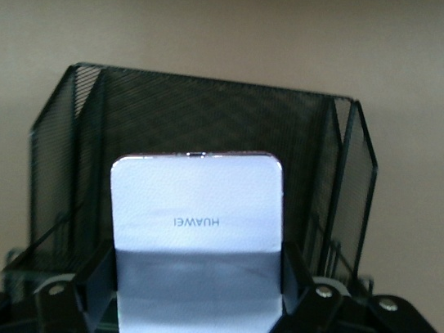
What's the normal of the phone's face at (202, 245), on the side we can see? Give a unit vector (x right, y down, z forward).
x=-0.02, y=0.12, z=-0.99
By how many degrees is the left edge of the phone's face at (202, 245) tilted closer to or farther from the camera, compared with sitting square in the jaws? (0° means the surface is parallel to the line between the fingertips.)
1° farther from the camera
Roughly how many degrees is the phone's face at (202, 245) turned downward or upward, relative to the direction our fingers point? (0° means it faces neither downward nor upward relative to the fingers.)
5° upward
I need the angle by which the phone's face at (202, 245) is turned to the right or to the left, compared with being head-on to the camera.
5° to the left
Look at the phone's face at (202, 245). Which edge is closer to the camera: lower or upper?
The upper edge
